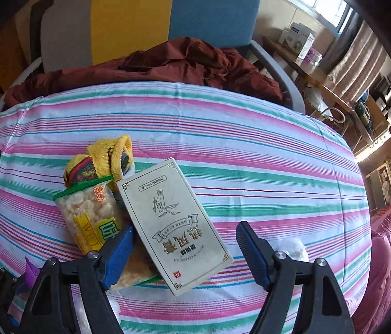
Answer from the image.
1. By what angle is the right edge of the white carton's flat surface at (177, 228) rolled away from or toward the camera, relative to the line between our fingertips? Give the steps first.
Normal (right, down, forward): (0.17, -0.46, -0.87)
Line between the fingertips: (1.00, 0.01, 0.06)
Result: away from the camera by 7°
